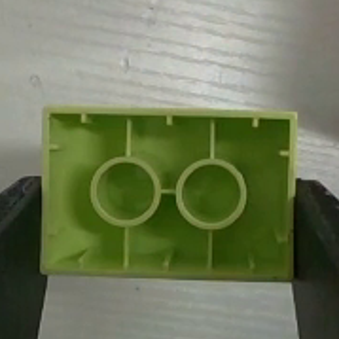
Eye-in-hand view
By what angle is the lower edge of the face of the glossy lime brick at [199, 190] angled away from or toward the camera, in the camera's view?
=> Away by 7°.
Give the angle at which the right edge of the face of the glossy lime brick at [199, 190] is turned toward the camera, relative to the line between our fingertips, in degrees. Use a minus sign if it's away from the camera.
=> -2
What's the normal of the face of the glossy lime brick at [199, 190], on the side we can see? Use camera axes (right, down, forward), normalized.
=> x=-0.02, y=0.09, z=-1.00
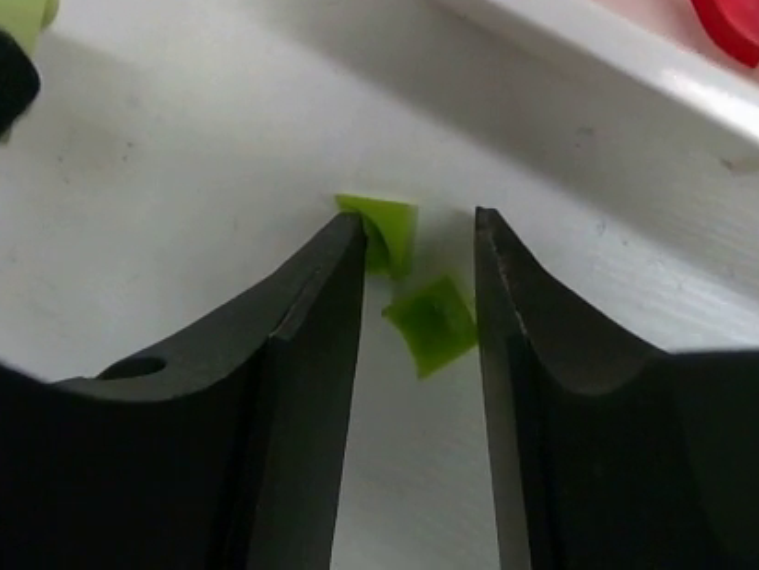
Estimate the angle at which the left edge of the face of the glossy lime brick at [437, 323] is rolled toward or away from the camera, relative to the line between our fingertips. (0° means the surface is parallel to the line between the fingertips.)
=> Away by 7°.
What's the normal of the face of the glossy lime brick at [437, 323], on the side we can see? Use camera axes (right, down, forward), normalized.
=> x=-0.21, y=0.08, z=-0.97
